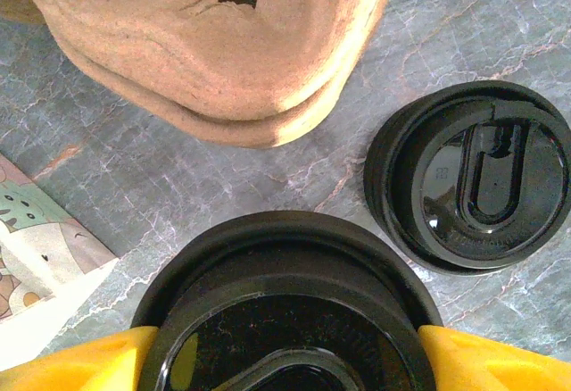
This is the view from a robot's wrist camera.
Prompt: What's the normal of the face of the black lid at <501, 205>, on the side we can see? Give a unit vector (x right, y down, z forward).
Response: x=0.00, y=0.21, z=-0.98

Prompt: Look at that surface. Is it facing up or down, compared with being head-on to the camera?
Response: Down.

